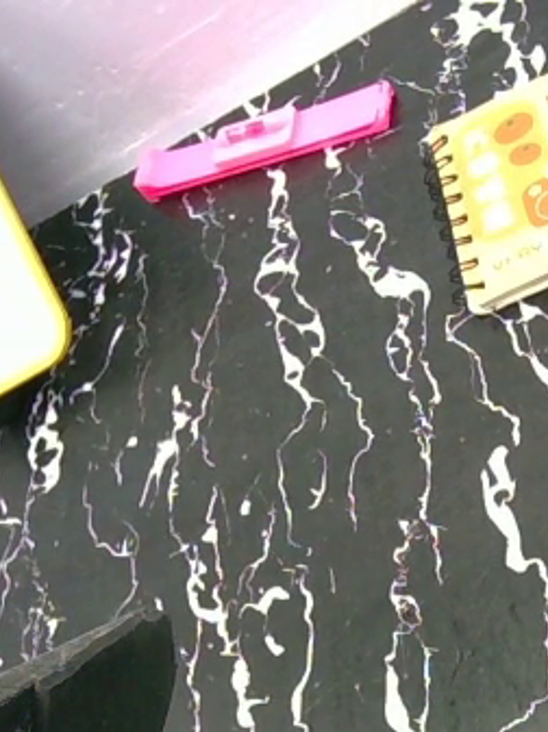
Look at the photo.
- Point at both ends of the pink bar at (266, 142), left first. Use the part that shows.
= (133, 182) and (396, 103)
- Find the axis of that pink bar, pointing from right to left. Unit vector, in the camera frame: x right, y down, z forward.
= [-0.82, 0.16, 0.55]
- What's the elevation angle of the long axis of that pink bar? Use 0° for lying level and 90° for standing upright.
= 2 degrees
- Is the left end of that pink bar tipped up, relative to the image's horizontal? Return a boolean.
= false
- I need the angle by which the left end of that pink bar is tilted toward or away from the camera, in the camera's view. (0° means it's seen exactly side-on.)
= away from the camera by 30 degrees
